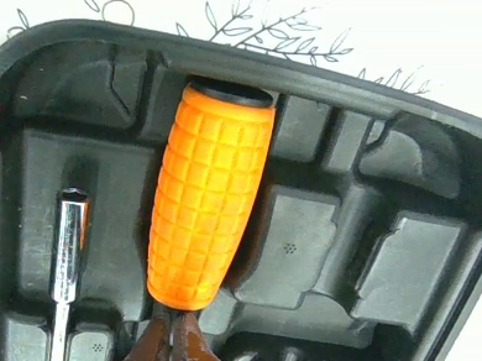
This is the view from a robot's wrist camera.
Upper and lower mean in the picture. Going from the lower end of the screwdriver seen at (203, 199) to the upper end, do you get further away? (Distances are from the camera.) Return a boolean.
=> false
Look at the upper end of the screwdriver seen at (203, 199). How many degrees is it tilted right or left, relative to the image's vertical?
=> 13 deg right
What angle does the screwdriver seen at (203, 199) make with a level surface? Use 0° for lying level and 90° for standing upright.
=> 6 deg
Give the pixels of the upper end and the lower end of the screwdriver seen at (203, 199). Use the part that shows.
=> (230, 82) and (176, 309)
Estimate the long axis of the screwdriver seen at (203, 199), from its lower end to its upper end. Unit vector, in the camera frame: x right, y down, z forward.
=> [0.24, -0.93, -0.27]
